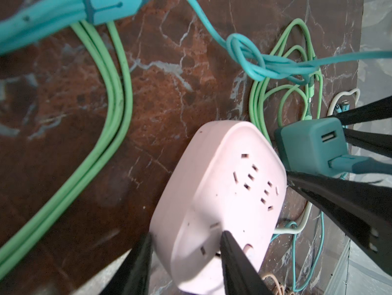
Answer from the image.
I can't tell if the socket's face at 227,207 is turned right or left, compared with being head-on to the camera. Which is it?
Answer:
right
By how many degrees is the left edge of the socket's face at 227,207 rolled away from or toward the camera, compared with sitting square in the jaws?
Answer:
toward by 34 degrees
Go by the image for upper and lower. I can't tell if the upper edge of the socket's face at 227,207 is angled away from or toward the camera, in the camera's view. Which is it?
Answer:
toward
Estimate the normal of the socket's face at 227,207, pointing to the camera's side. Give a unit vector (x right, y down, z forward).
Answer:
[0.62, 0.12, -0.78]
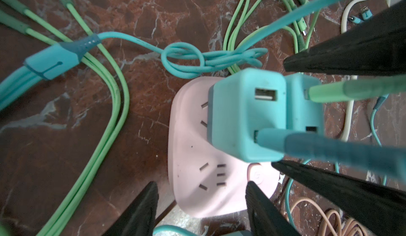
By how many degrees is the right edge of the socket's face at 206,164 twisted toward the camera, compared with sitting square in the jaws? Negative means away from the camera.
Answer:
-19
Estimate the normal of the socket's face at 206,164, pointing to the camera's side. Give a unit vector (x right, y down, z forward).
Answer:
[0.35, 0.02, -0.94]
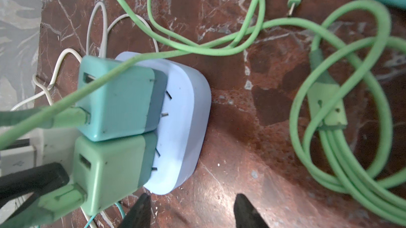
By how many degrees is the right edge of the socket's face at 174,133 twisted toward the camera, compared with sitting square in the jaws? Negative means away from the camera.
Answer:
27
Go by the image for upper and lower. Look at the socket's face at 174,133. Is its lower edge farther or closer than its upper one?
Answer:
farther
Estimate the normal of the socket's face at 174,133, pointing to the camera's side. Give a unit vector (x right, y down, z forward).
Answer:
[-0.39, 0.12, -0.91]
